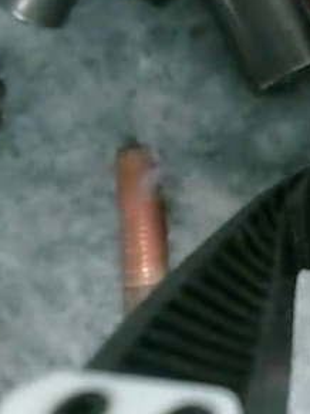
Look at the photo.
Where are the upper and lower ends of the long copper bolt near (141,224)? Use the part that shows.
(138,143) and (145,308)
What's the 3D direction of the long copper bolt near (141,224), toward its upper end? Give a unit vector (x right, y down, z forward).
(-0.08, -0.99, -0.06)
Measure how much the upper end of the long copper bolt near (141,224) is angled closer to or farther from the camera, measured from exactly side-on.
5° closer
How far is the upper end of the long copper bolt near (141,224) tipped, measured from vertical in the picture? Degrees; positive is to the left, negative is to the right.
3
